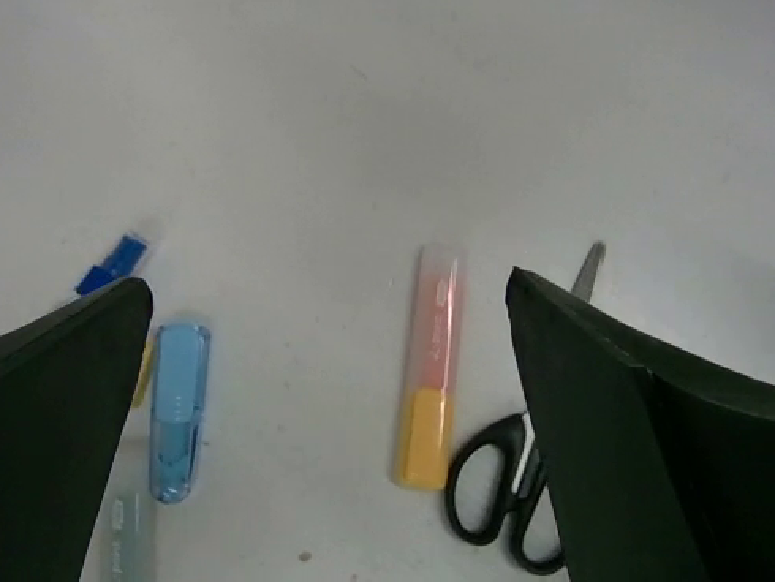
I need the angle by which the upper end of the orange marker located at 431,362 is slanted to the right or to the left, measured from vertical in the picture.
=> To the right by 6°.
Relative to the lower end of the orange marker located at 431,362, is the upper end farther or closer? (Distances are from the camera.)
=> Farther.
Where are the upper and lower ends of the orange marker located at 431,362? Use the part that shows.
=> 444,245 and 417,488
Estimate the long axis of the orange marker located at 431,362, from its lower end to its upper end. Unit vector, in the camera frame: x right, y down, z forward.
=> x=0.14, y=-0.95, z=0.28
